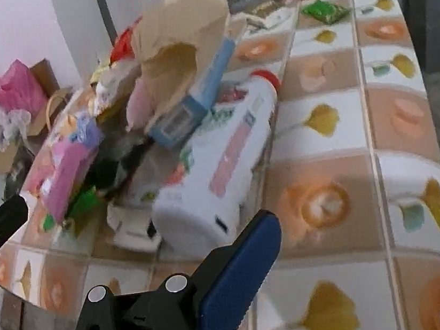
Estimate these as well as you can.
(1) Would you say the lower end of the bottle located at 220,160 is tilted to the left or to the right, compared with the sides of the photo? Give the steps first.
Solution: Ends: lower 181,254; upper 268,71
Result: to the left
